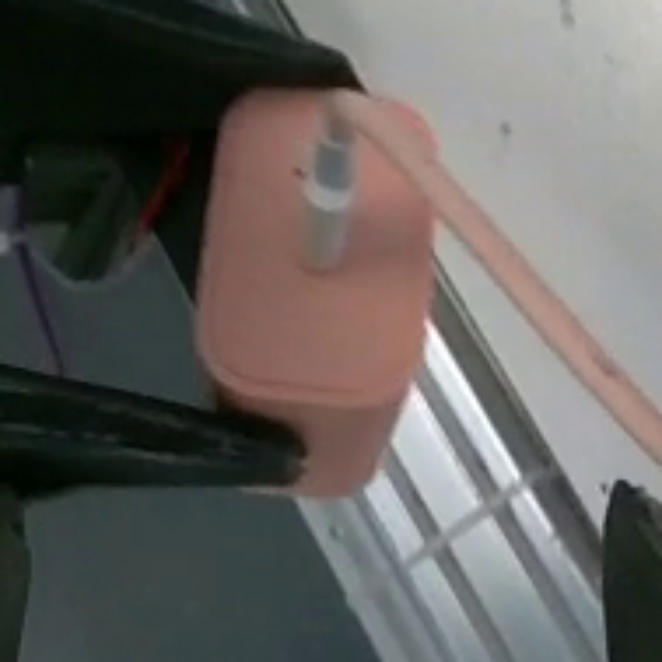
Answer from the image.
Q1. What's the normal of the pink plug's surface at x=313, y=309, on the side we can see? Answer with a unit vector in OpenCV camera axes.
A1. (-0.03, -0.31, -0.95)

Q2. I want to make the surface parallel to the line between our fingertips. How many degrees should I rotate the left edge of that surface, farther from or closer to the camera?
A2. 0 deg.

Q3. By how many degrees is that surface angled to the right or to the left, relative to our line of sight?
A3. To the left by 3 deg.

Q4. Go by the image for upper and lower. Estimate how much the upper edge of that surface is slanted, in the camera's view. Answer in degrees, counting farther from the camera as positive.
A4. 19

